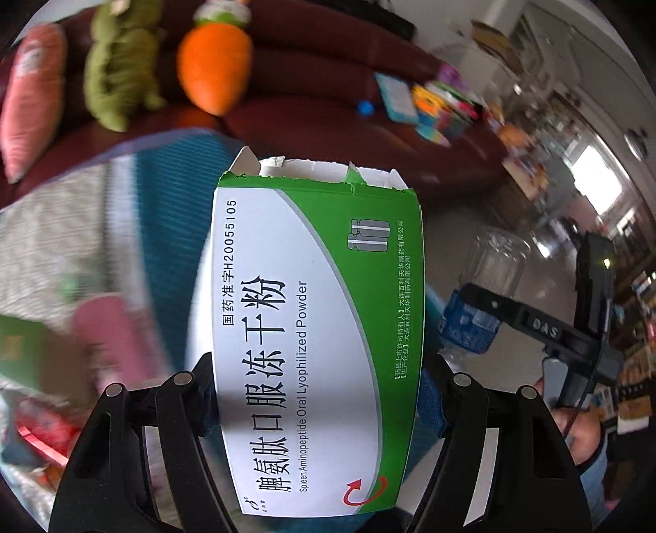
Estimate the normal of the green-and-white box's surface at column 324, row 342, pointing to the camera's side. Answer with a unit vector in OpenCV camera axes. (0.20, -0.07, -0.98)
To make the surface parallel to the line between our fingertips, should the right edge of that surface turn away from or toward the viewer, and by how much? turn it toward the viewer by 9 deg
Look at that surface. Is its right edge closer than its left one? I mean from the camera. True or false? false
